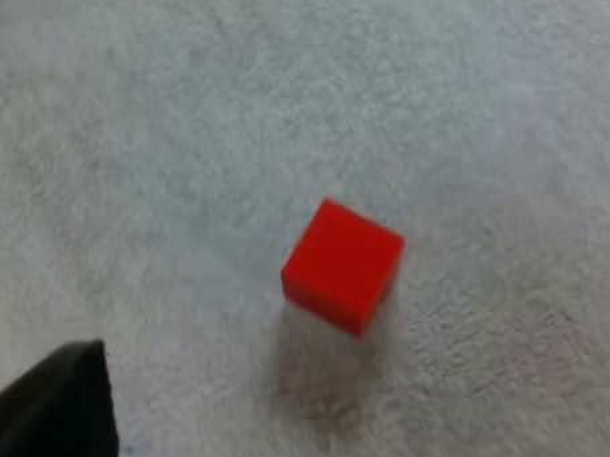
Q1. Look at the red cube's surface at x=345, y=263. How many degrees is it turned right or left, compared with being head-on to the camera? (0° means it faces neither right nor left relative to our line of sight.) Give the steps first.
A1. Normal (right, down, forward): (-0.06, -0.28, -0.96)
Result: left by 1 degree

